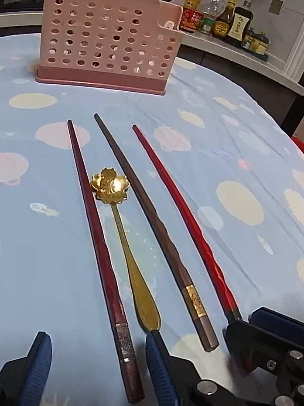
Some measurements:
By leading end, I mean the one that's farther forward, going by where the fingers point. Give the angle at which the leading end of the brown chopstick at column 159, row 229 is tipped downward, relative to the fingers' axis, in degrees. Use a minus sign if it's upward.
-45
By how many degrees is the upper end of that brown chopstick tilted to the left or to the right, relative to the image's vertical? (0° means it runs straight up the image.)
26° left
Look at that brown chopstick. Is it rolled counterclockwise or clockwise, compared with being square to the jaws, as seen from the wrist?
CCW
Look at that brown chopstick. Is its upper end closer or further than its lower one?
further
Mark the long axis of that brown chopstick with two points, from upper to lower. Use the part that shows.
column 95, row 114 and column 212, row 350
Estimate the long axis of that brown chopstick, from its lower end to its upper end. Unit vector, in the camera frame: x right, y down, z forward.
(-0.38, -0.71, 0.59)
